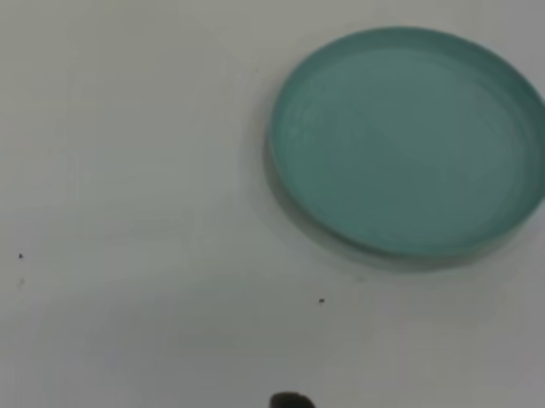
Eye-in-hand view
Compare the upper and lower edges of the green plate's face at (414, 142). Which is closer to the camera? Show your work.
Normal (right, down, forward): (0.06, -0.53, -0.84)
Result: lower
